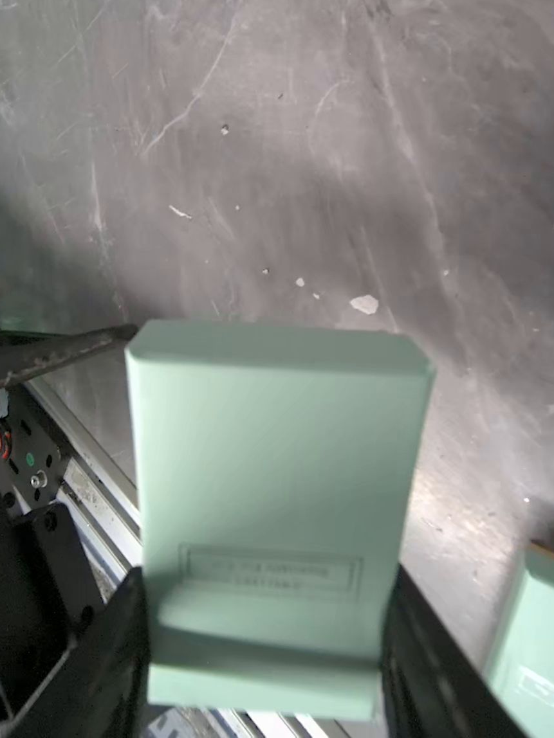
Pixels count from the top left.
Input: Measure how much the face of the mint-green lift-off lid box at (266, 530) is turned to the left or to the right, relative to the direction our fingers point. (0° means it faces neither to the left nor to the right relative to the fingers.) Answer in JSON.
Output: {"direction": "left", "degrees": 4}
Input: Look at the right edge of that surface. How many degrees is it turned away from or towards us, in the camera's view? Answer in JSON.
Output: {"direction": "towards", "degrees": 3}
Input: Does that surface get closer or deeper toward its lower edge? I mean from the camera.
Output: deeper
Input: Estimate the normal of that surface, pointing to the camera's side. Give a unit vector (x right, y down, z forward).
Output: x=-0.02, y=0.37, z=-0.93
